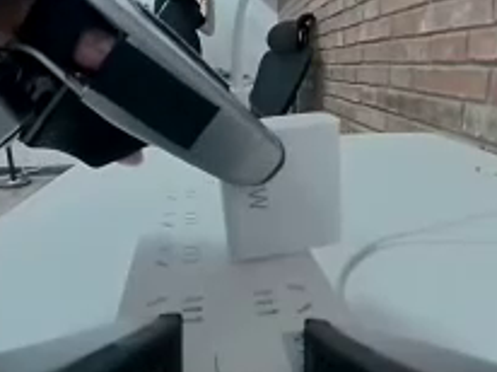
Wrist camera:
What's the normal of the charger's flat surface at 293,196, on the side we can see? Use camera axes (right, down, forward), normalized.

(0.17, 0.31, -0.94)

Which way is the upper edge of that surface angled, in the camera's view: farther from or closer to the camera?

Closer.

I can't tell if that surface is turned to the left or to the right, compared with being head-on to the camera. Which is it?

Right.

